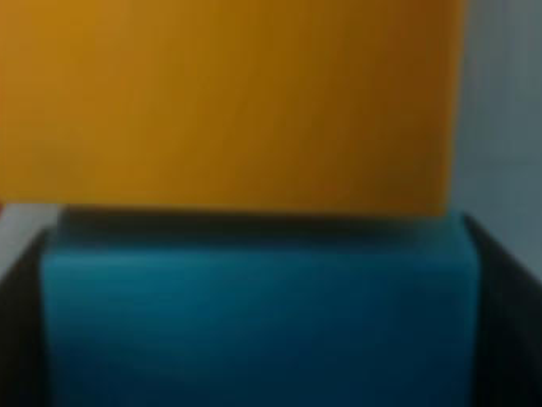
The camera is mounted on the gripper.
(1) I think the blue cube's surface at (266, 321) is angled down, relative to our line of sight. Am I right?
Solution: Yep.
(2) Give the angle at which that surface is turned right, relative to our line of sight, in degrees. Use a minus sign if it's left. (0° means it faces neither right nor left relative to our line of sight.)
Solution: 3
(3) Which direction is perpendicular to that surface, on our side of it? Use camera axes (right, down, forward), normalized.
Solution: [0.05, 0.43, -0.90]
